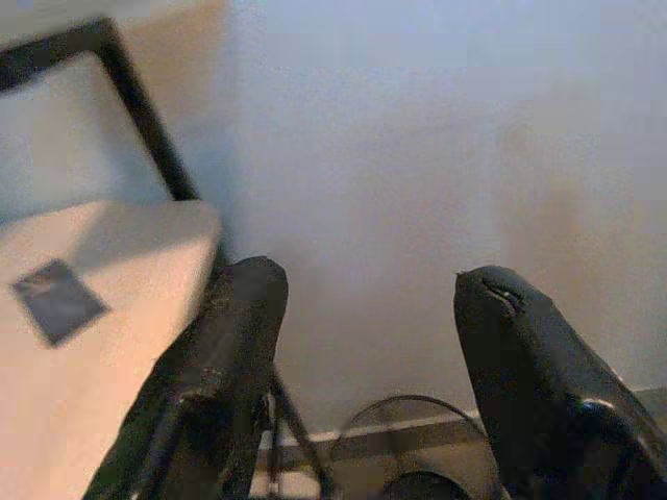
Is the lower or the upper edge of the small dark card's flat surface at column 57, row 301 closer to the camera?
lower
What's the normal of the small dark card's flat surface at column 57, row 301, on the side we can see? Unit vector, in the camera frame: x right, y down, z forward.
x=-0.16, y=-0.77, z=-0.62
